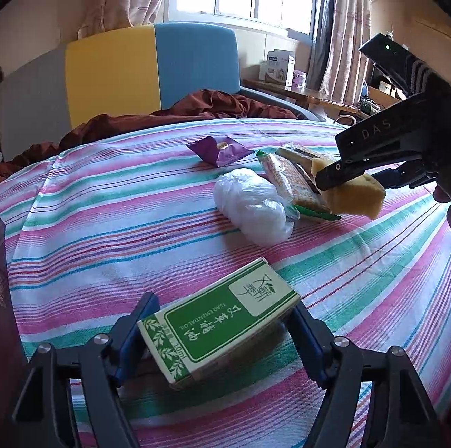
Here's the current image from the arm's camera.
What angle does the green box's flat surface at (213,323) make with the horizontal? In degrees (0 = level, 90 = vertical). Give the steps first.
Normal (right, down, forward): x=0.04, y=-0.80, z=-0.60
Up: x=0.08, y=-0.73, z=-0.68
Result: 7°

